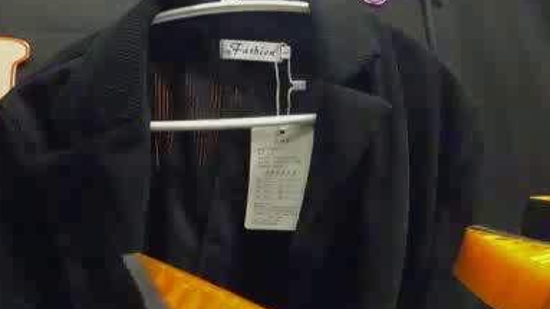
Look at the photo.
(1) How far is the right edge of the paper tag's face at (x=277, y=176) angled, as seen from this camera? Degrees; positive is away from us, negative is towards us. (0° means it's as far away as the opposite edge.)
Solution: -12
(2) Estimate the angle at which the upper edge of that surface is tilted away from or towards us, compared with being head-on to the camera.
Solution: 4° towards us
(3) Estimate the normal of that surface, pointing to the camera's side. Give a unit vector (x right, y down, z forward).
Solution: x=-0.21, y=0.02, z=-0.98
